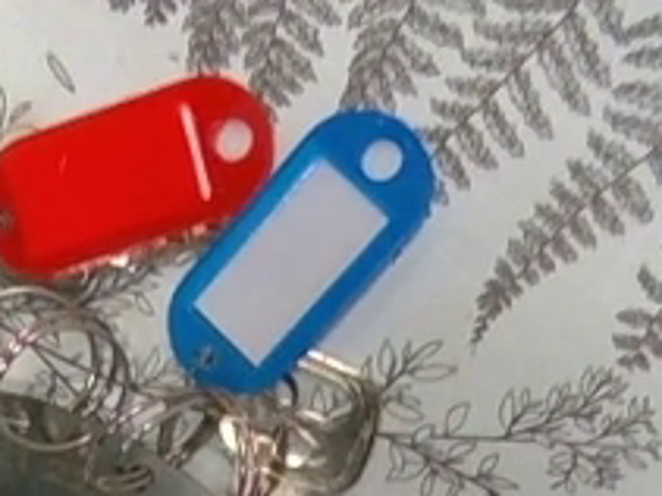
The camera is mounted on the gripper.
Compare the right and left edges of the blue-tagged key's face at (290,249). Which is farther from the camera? left
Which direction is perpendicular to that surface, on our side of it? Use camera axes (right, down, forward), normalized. [-0.13, -0.10, -0.99]
